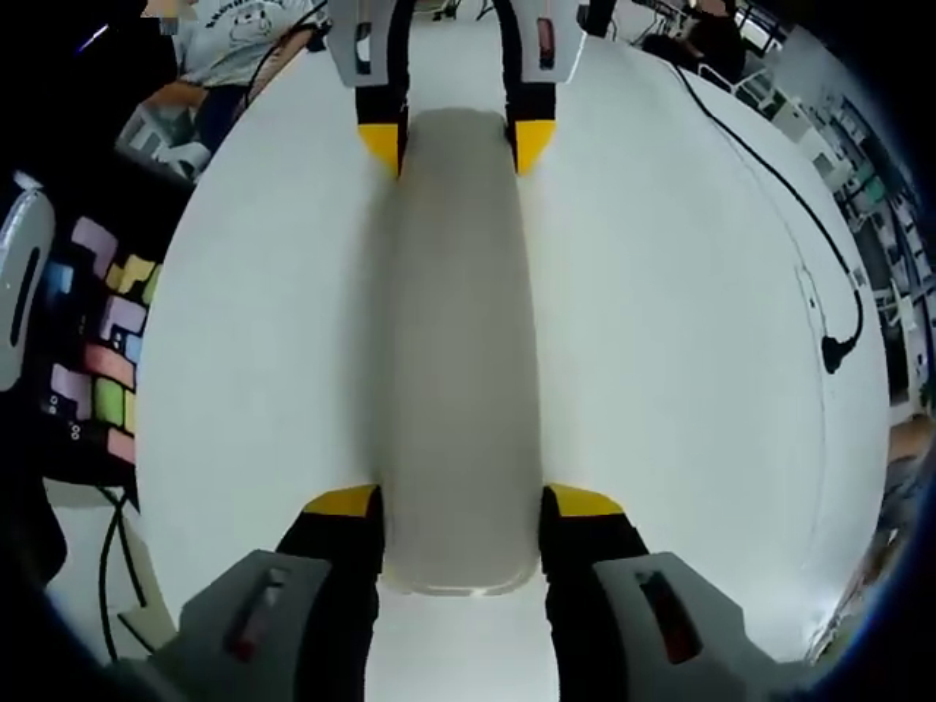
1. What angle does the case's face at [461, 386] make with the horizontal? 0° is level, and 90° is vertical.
0°
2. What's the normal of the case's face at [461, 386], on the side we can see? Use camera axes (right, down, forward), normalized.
[0.01, -0.25, -0.97]
